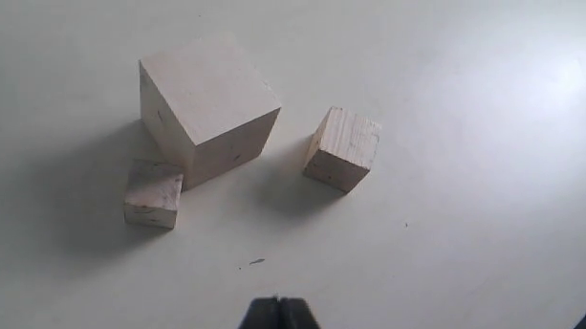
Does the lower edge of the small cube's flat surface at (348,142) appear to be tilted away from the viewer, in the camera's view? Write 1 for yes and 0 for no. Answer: 0
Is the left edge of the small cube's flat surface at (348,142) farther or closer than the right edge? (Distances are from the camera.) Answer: Closer.
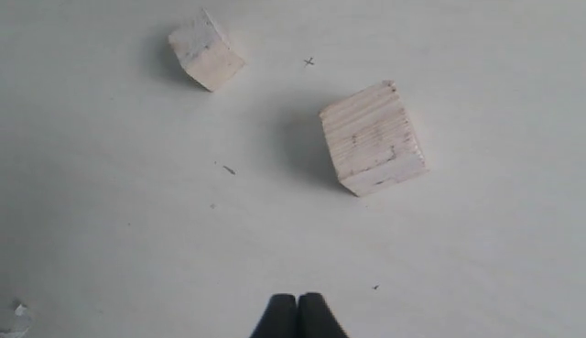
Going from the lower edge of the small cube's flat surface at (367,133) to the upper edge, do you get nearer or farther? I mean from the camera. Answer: Farther.
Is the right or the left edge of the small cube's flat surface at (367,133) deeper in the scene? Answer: The left edge.
